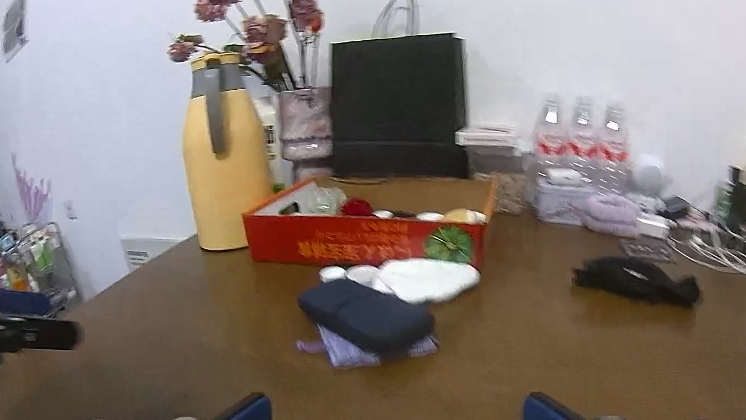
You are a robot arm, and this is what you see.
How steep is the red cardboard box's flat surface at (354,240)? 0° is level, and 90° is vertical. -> 89°
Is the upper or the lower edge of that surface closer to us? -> The upper edge
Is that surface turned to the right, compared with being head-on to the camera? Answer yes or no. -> No
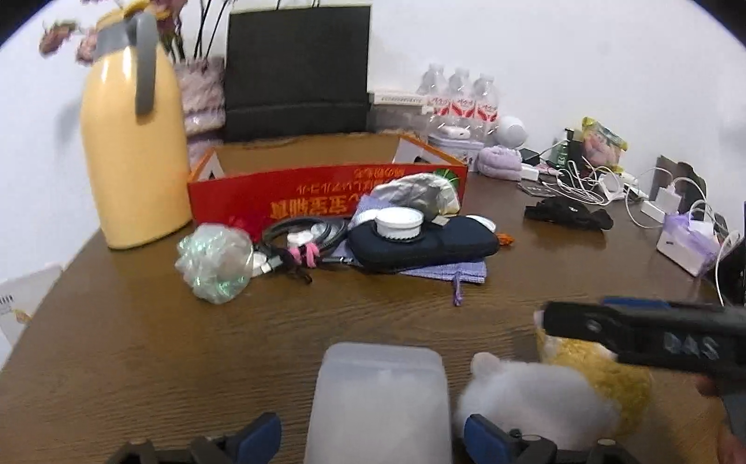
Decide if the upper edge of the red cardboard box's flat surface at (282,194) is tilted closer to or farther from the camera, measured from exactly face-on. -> Closer to the camera
